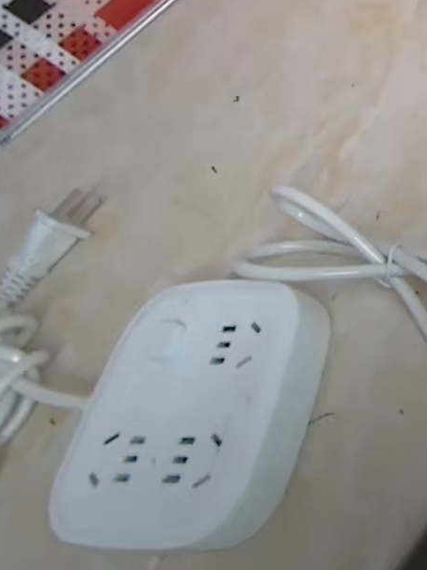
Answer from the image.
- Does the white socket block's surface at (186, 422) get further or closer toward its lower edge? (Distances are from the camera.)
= Closer
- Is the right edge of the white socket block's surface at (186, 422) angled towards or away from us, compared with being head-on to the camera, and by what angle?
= Towards by 42°
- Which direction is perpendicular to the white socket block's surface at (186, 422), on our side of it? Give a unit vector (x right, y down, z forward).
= (-0.63, -0.34, -0.70)
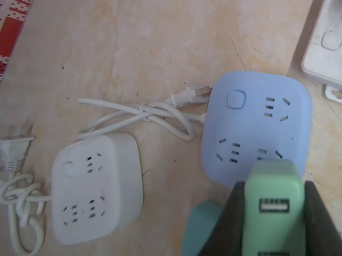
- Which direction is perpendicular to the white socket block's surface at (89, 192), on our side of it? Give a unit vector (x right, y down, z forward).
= (-0.66, 0.02, -0.75)
